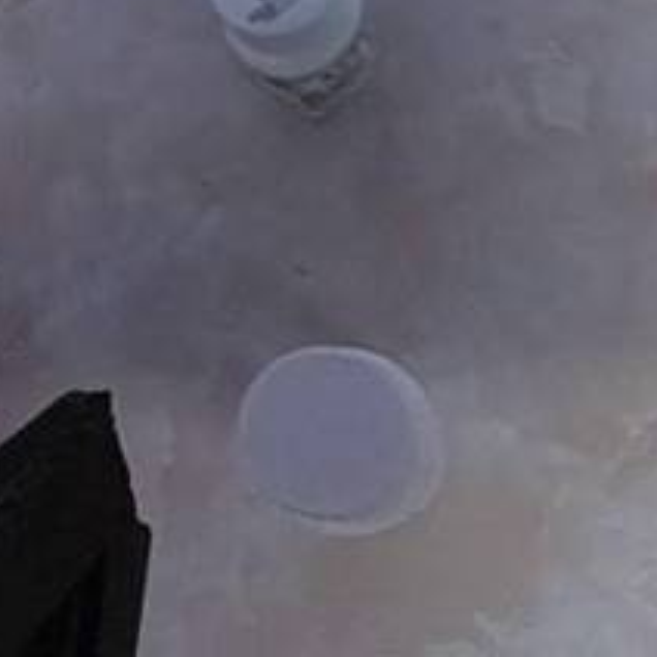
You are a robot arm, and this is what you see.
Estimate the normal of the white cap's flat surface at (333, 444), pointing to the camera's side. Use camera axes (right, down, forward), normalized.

[-0.15, -0.03, -0.99]

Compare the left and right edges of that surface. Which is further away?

Left.

